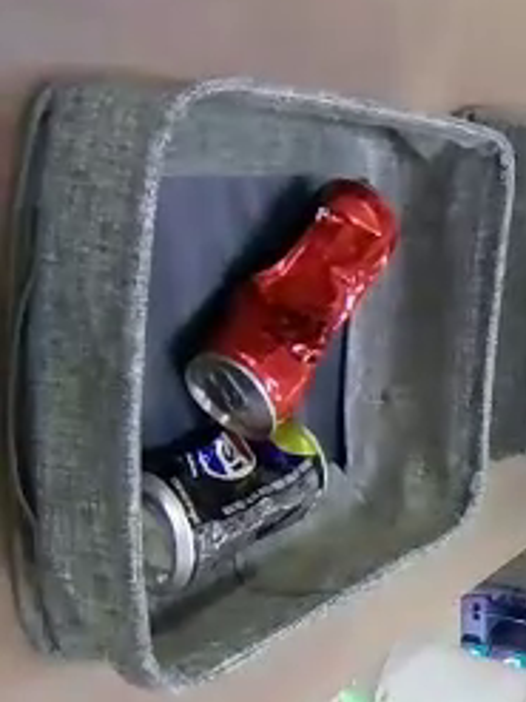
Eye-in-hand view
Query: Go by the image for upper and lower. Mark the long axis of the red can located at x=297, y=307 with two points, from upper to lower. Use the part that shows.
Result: x=383, y=198 and x=217, y=420
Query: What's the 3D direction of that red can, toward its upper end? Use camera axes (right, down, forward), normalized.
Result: (0.53, -0.70, 0.48)
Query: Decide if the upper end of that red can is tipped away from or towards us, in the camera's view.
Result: away
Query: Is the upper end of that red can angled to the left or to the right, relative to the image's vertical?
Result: right
